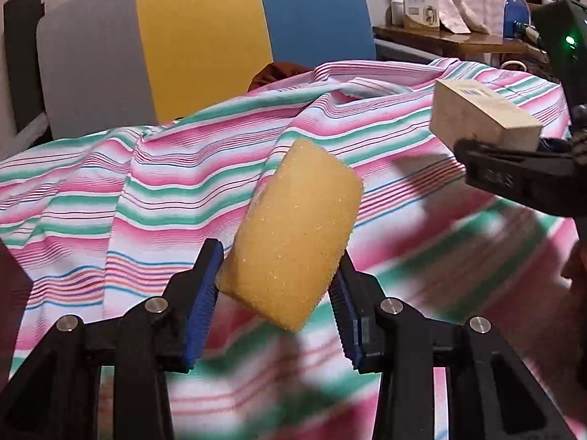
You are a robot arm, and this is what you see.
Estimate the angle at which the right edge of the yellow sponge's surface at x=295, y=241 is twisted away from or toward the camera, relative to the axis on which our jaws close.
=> 8 degrees away from the camera
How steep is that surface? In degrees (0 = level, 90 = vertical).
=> 30 degrees
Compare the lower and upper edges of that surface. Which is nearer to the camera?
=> The lower edge
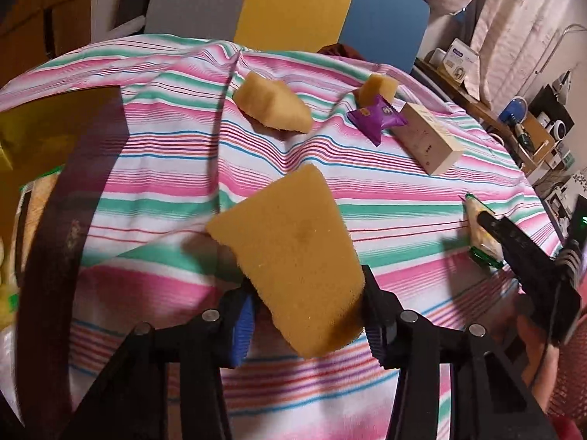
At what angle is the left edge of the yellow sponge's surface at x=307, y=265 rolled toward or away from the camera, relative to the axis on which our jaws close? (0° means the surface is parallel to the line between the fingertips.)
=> 6 degrees toward the camera
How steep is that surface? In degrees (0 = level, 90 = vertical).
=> 34 degrees
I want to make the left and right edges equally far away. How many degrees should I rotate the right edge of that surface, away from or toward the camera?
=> Turn it 6 degrees toward the camera
